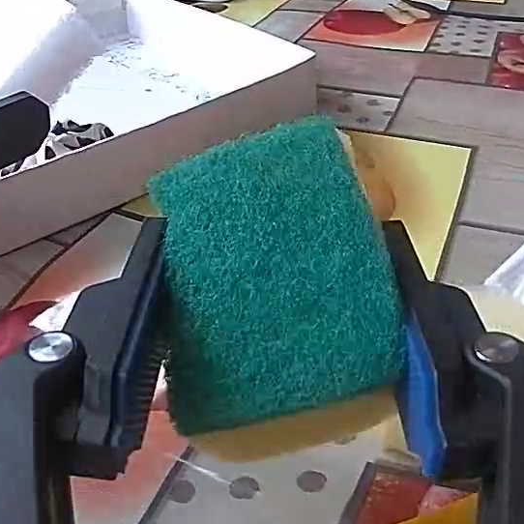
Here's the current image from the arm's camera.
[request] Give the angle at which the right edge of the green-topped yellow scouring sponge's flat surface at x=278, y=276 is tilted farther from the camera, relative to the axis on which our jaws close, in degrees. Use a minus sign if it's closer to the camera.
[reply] -11
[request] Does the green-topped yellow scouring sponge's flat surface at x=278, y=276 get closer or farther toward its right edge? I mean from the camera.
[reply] closer
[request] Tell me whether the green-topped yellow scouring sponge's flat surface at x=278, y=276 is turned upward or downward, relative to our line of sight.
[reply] up
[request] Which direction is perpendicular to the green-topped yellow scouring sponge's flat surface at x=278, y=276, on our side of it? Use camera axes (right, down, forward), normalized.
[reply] (-0.21, -0.36, -0.91)
